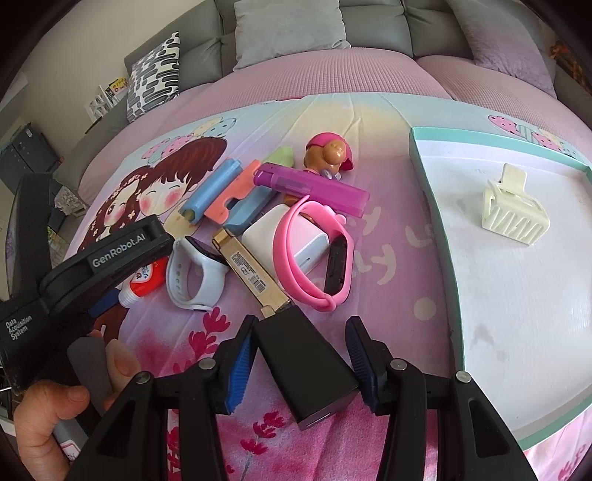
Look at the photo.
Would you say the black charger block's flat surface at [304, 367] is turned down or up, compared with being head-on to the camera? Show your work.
Normal (right, down, forward): [-0.13, -0.87, -0.48]
Result: up
